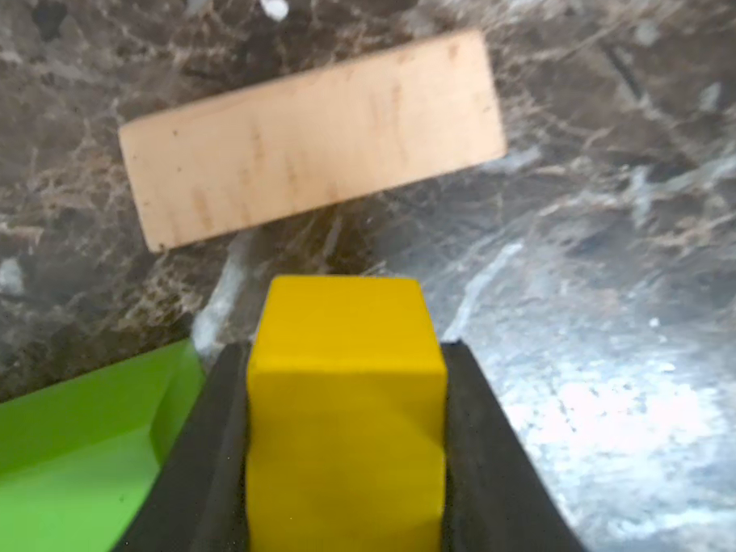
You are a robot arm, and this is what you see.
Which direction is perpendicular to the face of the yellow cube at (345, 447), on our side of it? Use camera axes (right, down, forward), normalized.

(0.02, 0.32, -0.95)

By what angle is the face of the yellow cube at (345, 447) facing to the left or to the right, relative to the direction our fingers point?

Left by 1°

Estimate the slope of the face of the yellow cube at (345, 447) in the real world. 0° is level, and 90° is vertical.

5°

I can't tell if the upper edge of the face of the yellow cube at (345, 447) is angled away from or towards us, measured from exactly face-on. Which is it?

Towards

